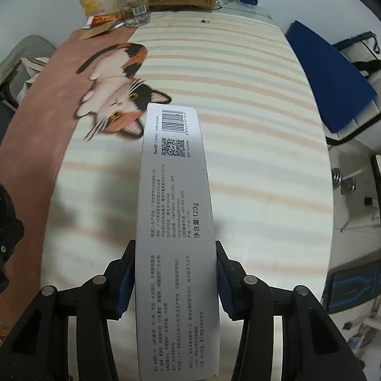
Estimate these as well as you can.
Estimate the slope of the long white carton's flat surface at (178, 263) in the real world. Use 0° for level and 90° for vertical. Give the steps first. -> Normal (right, down, forward): (0.23, -0.46, -0.86)
Up: (0.00, -0.23, -0.97)
Result: 20 deg
